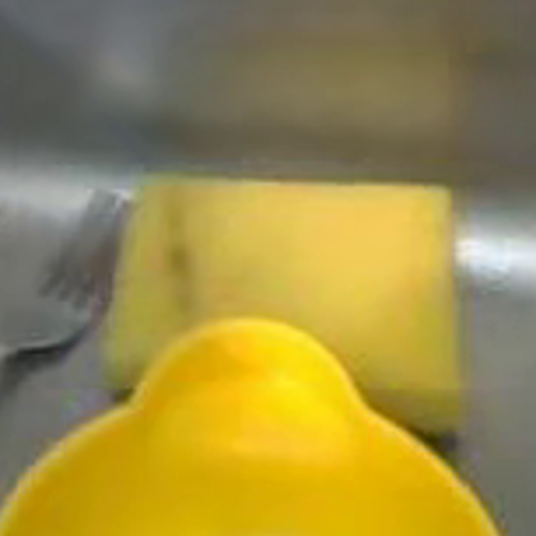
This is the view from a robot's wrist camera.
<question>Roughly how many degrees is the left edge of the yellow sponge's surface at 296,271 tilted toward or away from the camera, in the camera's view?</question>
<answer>5° away</answer>
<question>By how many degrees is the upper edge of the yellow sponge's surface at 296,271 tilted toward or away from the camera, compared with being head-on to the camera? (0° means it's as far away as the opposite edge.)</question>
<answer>33° away</answer>
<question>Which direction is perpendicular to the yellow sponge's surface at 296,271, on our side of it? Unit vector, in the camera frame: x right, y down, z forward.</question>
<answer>x=-0.09, y=-0.54, z=-0.84</answer>
